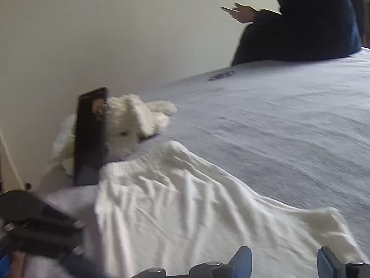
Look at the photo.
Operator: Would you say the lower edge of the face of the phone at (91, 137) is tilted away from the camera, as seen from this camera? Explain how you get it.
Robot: Normal (right, down, forward): [-0.34, -0.20, -0.92]
Result: No
